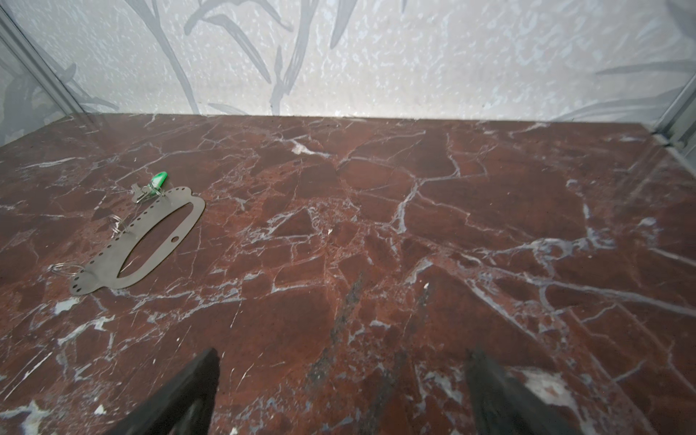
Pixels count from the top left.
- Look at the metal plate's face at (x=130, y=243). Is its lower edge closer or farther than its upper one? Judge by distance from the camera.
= Closer
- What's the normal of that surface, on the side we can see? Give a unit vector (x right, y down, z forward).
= x=-0.07, y=-0.70, z=-0.71
